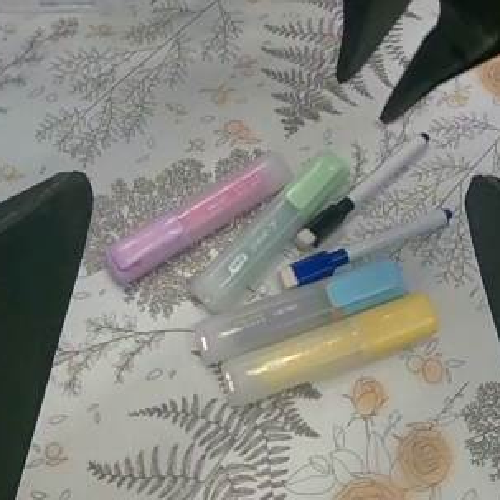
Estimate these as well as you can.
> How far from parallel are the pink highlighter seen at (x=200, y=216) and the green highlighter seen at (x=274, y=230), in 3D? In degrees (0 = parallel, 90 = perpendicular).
14°.
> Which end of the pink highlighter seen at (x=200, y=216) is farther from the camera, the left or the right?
Right.
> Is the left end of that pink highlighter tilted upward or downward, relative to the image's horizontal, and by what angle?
Down by 31°.
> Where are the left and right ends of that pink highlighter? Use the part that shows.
(x=109, y=270) and (x=287, y=164)
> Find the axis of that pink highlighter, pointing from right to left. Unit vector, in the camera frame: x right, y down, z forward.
(-0.82, 0.52, -0.24)
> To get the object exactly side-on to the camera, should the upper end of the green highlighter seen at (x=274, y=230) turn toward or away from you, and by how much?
Turn it toward me by 13°.
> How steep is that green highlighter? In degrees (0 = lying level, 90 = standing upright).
3°.
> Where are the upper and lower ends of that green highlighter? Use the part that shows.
(x=341, y=158) and (x=203, y=306)
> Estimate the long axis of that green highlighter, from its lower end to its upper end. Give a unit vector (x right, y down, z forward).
(0.68, -0.71, 0.18)
